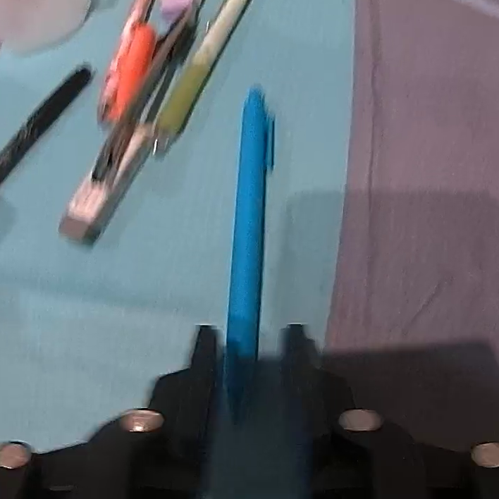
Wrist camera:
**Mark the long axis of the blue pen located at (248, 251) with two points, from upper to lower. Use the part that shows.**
(259, 88) and (237, 413)

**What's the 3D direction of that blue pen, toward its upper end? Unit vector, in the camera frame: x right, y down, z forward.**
(0.06, -0.93, 0.37)

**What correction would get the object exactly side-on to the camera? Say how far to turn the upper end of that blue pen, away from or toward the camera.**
turn it 25° toward the camera

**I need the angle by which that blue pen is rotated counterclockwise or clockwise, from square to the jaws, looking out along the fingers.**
4° clockwise

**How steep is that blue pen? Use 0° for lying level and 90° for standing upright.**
1°

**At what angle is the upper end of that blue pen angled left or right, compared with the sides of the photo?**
4° right

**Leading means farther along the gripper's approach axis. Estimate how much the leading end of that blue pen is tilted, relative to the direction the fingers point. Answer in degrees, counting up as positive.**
50

